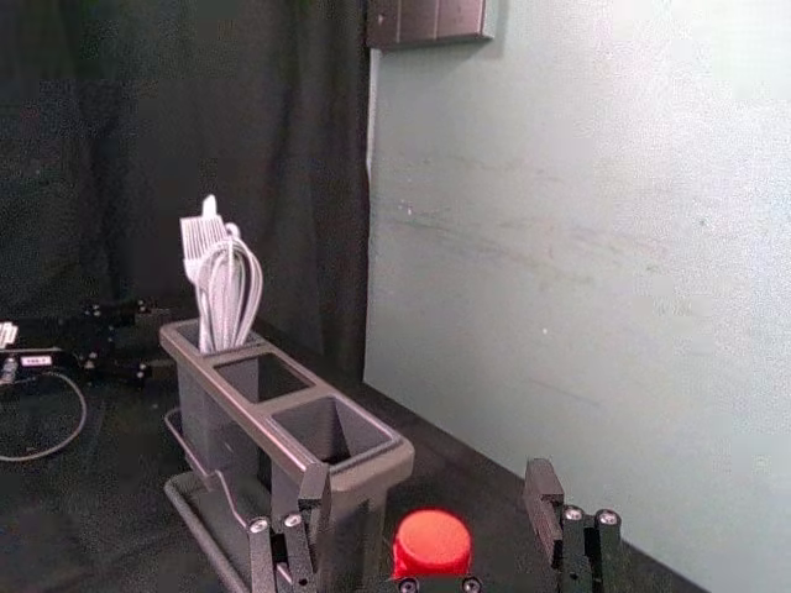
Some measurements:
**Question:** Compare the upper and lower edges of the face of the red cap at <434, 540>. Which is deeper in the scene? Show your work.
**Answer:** Normal (right, down, forward): [0.04, -0.92, -0.38]
Result: the upper edge

